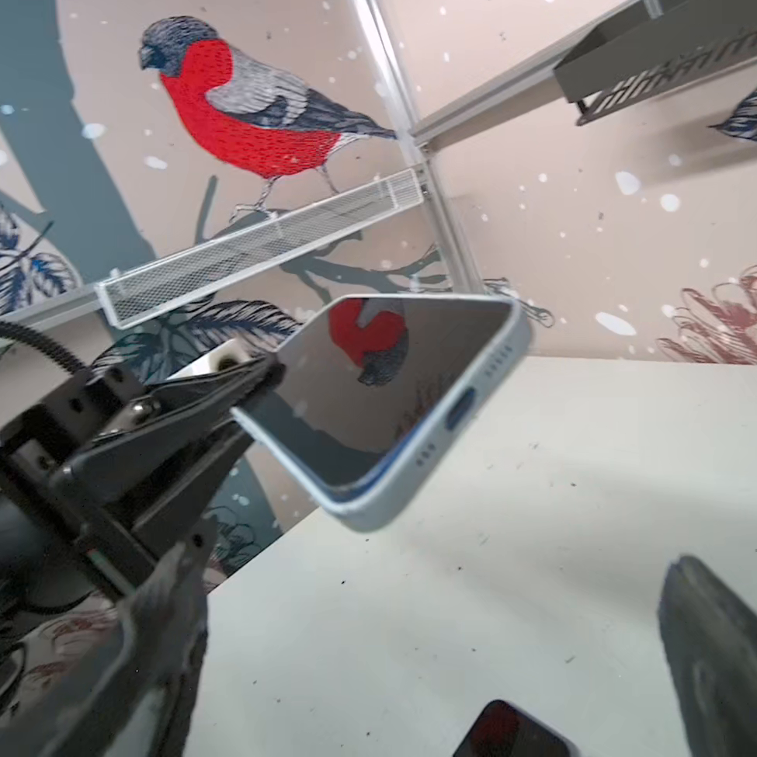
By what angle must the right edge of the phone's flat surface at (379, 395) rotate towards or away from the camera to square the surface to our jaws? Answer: Turn it 34 deg away from the camera.
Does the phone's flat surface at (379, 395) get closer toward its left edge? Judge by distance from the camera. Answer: No.
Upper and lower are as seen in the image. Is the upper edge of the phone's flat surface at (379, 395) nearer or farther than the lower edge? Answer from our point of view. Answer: Farther.
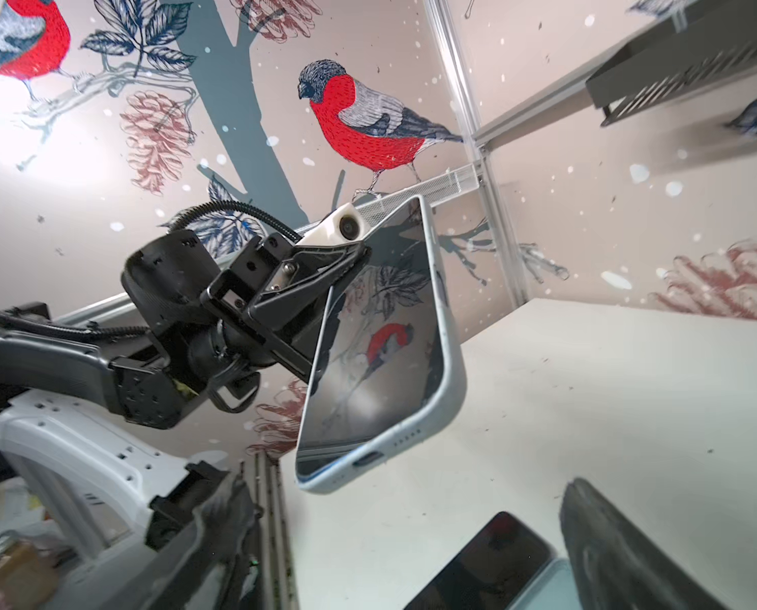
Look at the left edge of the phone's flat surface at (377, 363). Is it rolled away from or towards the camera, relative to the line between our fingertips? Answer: Away.
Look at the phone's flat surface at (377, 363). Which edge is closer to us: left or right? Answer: Right.
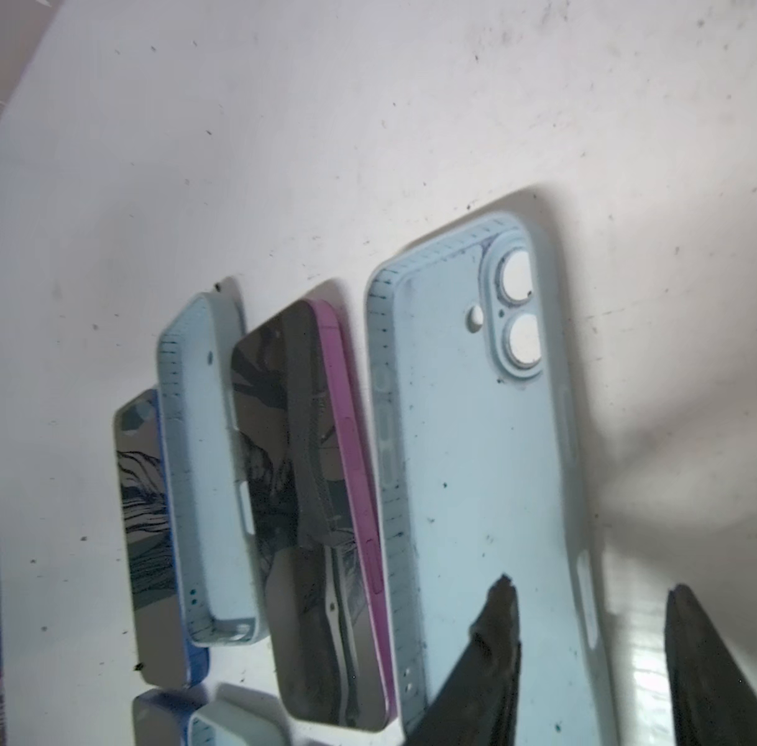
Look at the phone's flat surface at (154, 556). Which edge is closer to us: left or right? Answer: Right.
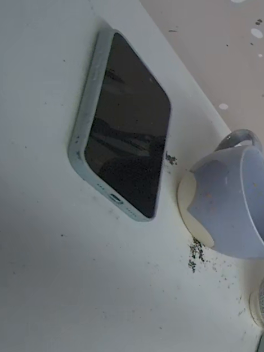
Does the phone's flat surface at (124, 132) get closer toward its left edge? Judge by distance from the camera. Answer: Yes.
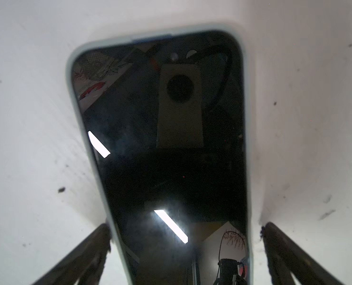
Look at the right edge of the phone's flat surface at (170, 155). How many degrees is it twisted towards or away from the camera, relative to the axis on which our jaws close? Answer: 2 deg away.
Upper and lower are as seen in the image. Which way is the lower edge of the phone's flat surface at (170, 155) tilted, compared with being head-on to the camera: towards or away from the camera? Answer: Away.
